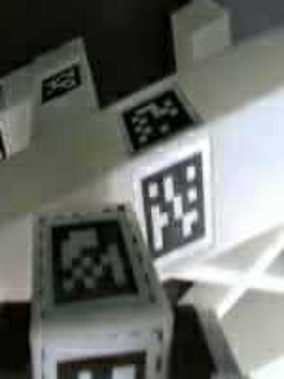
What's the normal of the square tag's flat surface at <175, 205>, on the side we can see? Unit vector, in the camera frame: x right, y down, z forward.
(0.27, 0.48, -0.83)
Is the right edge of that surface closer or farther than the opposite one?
Farther.
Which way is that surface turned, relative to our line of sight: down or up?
Down.
